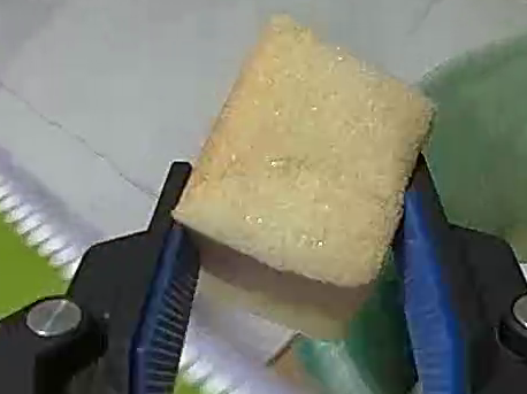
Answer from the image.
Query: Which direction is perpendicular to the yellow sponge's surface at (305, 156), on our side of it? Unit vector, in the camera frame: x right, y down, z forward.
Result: [0.11, -0.34, -0.94]
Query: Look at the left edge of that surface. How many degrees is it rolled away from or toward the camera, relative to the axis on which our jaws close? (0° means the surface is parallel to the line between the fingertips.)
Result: toward the camera by 8°
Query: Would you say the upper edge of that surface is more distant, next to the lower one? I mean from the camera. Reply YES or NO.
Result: YES
